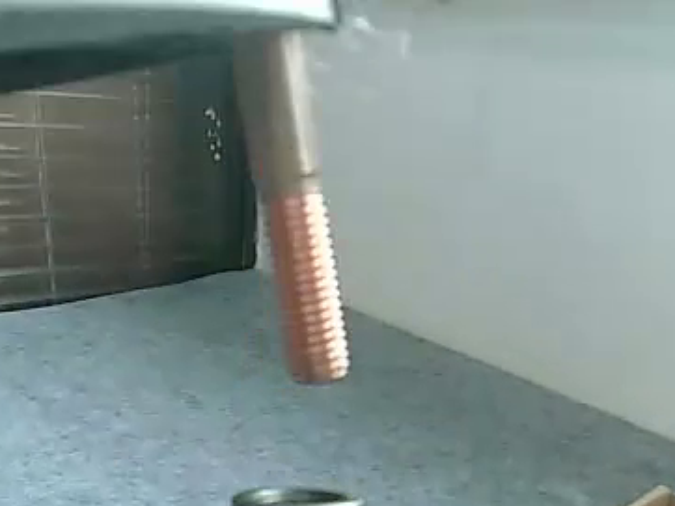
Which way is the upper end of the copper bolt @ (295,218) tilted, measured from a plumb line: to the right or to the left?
Left
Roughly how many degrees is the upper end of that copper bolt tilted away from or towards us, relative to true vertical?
Away by 17 deg
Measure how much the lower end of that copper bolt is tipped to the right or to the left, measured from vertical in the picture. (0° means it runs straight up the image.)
Right by 10 deg
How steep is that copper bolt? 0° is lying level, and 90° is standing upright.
70 deg
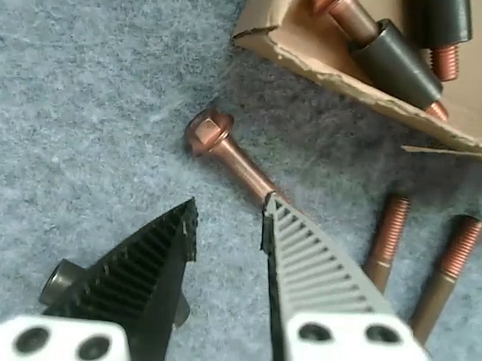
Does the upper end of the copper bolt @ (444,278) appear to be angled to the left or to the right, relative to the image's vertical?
Right
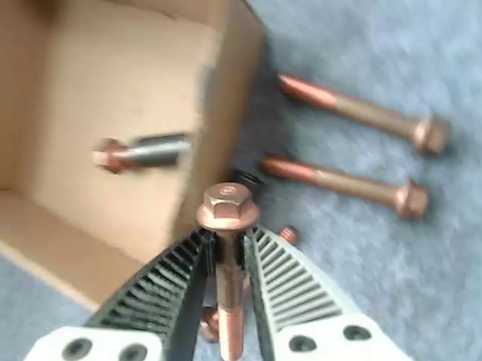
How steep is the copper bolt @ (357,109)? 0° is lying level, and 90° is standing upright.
5 deg
